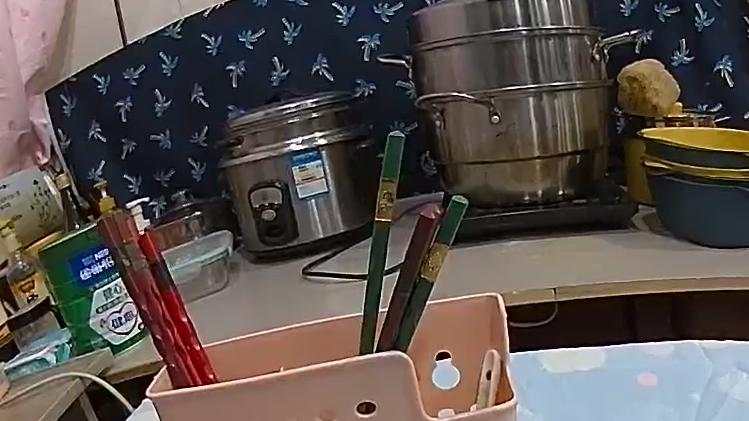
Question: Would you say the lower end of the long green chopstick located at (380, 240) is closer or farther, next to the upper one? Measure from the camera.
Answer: Farther.

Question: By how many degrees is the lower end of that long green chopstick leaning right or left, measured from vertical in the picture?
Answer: Left by 8°.

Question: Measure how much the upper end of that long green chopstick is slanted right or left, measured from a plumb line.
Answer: Right by 17°.

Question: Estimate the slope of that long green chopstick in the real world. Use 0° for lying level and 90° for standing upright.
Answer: 72°.

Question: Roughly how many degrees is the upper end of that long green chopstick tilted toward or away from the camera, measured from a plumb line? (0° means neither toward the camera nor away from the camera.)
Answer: Toward by 1°.

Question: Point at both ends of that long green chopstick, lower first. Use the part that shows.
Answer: (365, 353) and (396, 129)

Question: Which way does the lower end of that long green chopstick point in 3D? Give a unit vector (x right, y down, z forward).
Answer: (-0.11, 0.97, 0.21)

